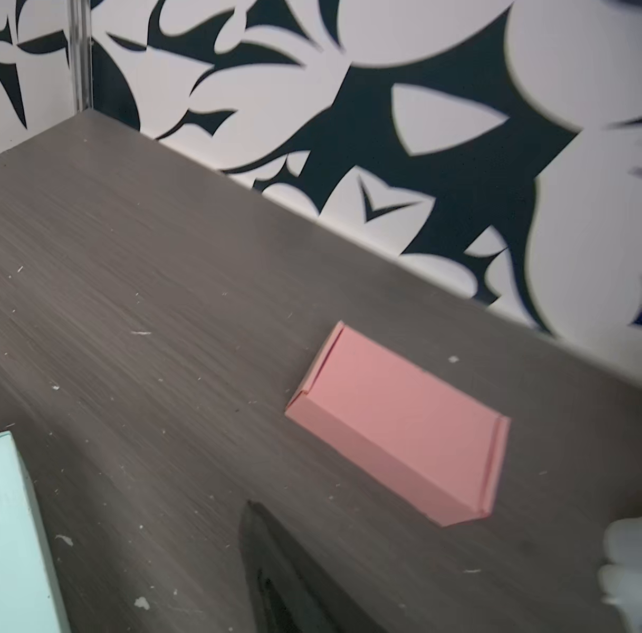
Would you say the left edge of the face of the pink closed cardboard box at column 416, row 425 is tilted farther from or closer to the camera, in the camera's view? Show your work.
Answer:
Normal (right, down, forward): x=0.39, y=-0.63, z=-0.67
Result: closer
